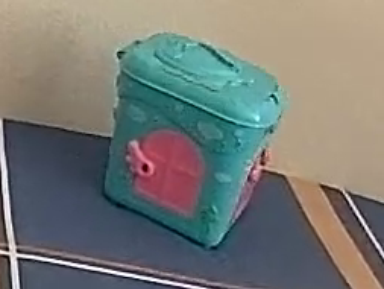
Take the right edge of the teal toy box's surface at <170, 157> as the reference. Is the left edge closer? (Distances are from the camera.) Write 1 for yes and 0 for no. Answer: 0
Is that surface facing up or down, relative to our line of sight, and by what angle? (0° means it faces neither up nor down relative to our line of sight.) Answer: down by 23 deg
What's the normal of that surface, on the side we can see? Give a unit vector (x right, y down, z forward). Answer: (-0.32, 0.36, -0.88)
